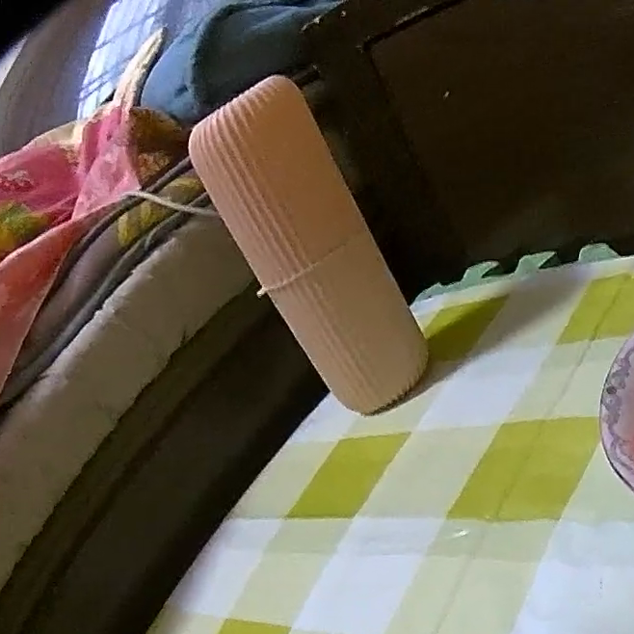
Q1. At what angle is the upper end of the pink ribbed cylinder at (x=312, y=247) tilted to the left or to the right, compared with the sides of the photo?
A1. To the left by 30°

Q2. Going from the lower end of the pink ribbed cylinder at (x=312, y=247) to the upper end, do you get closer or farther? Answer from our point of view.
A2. Closer

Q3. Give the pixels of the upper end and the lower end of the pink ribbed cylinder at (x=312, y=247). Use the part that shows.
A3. (x=232, y=99) and (x=401, y=397)

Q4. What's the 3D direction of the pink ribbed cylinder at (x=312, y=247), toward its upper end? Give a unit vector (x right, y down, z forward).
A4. [-0.54, -0.79, -0.31]

